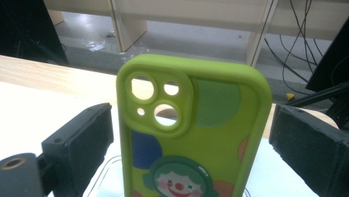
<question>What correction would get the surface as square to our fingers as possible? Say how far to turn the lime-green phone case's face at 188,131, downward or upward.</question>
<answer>Turn it upward by 6°.</answer>
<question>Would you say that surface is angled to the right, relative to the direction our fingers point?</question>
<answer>No.</answer>
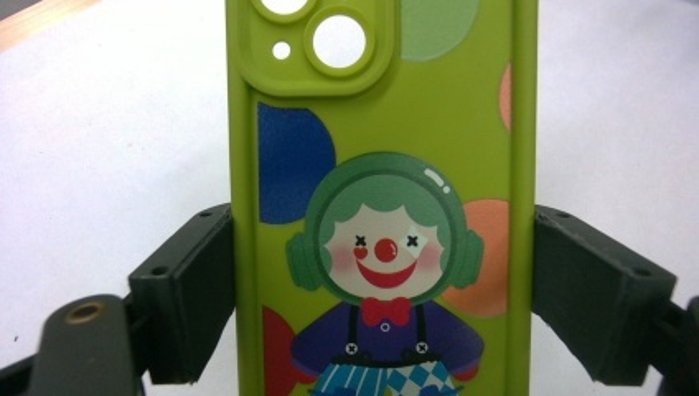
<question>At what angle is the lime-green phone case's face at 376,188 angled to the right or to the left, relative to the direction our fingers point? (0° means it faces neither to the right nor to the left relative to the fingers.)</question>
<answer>To the left by 1°.</answer>
